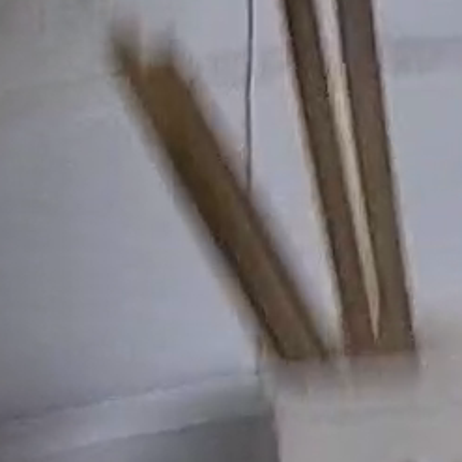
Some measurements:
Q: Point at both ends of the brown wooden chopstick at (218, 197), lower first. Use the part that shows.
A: (308, 367) and (130, 30)
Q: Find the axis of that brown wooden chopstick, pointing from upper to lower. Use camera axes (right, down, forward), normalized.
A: x=0.43, y=0.80, z=0.42
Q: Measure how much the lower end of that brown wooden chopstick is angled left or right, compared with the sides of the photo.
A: right by 28 degrees
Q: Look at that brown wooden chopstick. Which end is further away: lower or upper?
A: the lower end
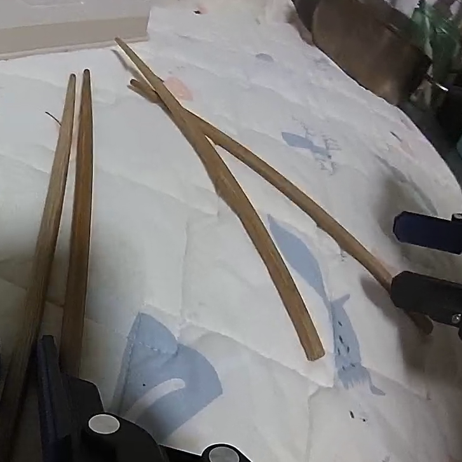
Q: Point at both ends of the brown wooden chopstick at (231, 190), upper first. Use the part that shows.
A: (116, 37) and (317, 359)
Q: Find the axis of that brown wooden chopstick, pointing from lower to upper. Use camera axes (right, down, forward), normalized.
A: x=-0.46, y=-0.79, z=0.41
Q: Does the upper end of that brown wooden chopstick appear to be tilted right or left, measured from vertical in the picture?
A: left
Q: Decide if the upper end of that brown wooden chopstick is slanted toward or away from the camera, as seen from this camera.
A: away from the camera
